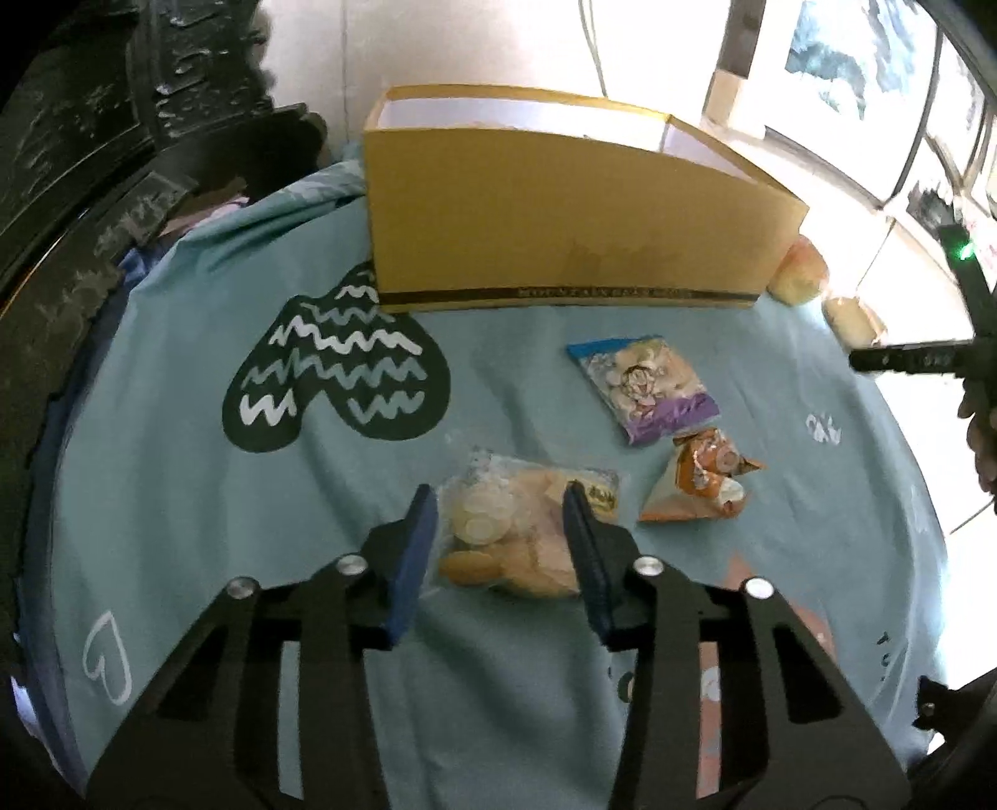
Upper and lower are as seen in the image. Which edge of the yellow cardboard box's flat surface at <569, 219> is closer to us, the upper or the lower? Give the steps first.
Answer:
Normal (right, down, forward): x=0.18, y=0.82, z=-0.54
Result: upper
